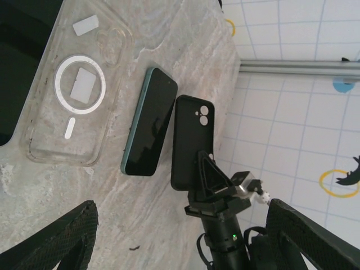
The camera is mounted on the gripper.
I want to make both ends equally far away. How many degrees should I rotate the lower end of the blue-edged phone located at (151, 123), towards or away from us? turn it 5° away from us
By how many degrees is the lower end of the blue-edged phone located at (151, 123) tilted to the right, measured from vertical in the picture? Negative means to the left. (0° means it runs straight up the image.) -15
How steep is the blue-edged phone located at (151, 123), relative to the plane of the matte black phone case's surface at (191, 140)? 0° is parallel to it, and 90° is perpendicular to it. 9°
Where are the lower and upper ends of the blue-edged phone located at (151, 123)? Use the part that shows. (136, 176) and (165, 70)
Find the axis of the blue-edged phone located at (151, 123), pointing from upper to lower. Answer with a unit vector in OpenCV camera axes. [-0.25, 0.97, -0.06]
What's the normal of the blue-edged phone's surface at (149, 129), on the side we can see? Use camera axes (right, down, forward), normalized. [0.85, 0.19, -0.49]
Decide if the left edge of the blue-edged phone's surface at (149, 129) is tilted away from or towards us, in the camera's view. towards
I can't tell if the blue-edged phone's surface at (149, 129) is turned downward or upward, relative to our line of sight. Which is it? down
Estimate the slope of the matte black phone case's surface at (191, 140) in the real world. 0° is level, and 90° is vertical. 31°
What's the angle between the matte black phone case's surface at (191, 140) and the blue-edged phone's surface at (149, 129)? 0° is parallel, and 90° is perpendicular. 30°
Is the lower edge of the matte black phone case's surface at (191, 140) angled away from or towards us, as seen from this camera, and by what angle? 4° towards
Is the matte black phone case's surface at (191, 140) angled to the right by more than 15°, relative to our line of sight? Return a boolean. true
